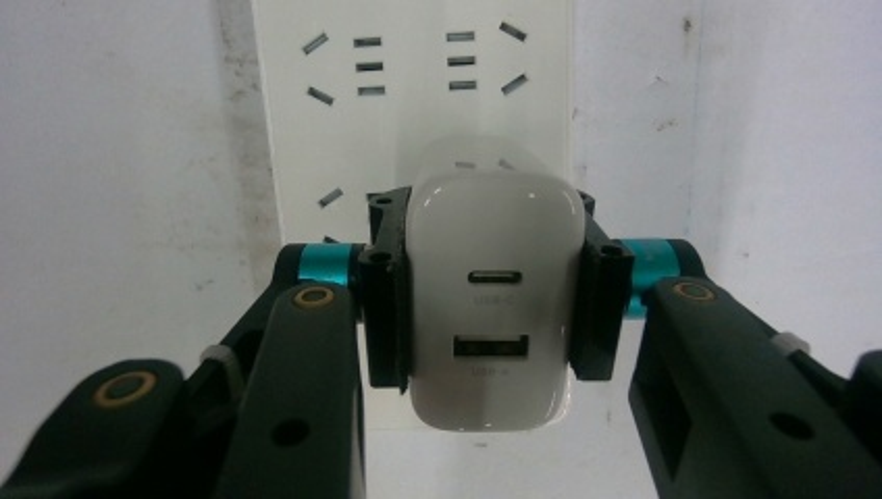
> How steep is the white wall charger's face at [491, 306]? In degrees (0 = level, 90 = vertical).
5 degrees
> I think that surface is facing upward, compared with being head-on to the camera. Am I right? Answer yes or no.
No
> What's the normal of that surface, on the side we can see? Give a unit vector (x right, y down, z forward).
x=0.00, y=0.29, z=-0.96
